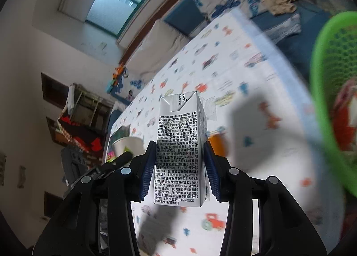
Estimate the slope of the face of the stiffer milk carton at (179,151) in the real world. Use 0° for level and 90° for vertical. 31°
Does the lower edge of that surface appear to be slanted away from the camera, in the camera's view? no
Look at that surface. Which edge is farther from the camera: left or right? left
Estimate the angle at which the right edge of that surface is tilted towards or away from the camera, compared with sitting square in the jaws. 18° towards
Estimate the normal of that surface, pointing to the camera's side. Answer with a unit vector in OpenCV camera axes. [-0.31, -0.34, -0.89]
